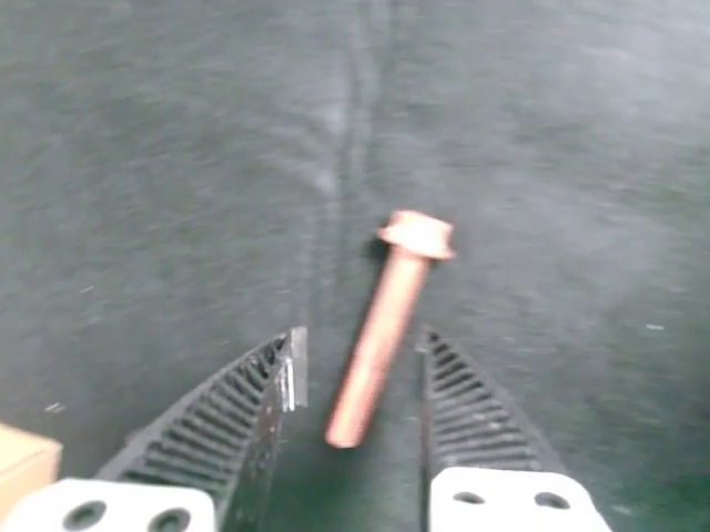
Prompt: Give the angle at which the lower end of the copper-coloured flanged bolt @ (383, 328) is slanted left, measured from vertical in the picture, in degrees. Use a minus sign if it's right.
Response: 19

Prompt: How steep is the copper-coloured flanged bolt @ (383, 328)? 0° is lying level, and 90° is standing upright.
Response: 0 deg.

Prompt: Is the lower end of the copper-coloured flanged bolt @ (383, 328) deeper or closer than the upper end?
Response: Deeper.

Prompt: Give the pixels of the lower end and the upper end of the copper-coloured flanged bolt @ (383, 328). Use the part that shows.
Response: (341, 449) and (424, 214)

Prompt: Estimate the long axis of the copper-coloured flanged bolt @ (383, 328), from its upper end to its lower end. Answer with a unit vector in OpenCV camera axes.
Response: (-0.31, 0.94, 0.16)

